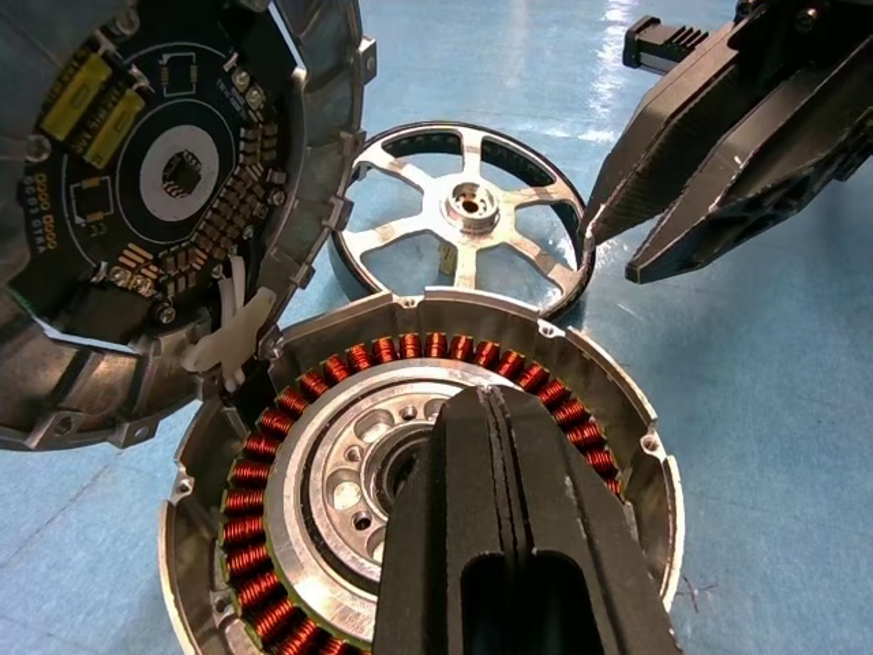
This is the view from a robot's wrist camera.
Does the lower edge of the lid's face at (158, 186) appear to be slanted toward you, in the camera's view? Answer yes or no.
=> no
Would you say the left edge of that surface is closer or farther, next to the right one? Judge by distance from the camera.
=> closer
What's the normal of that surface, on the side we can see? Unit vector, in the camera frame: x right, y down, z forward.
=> [0.87, 0.42, -0.24]
